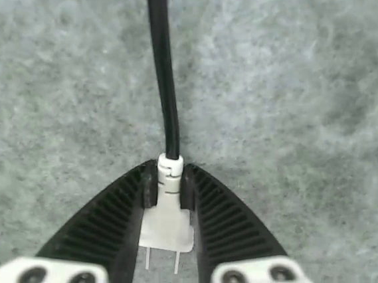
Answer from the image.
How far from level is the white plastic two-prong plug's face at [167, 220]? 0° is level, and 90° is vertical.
3°.

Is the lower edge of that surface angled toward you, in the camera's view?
No.

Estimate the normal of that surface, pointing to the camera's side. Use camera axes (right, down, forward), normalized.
(0.01, 0.48, -0.88)

